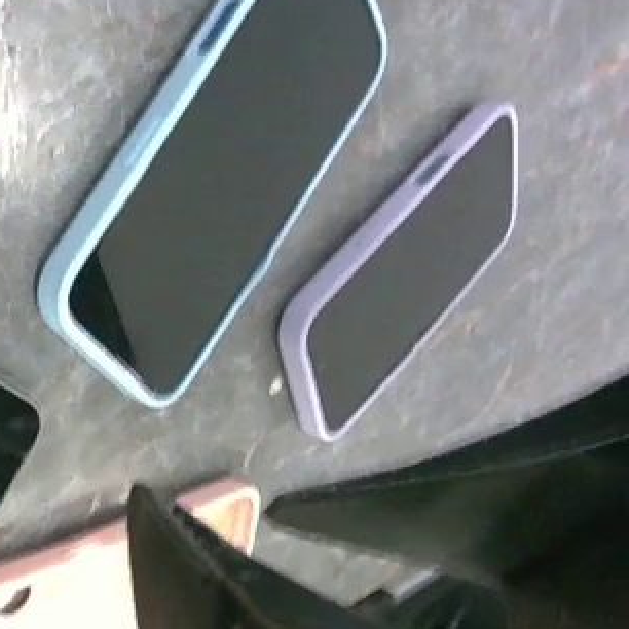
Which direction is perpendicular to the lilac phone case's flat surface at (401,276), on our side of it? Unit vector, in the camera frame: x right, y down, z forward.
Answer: (0.82, 0.27, -0.50)
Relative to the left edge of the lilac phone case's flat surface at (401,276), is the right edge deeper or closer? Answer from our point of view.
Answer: Deeper
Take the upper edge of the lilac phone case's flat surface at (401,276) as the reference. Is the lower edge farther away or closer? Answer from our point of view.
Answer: Farther away
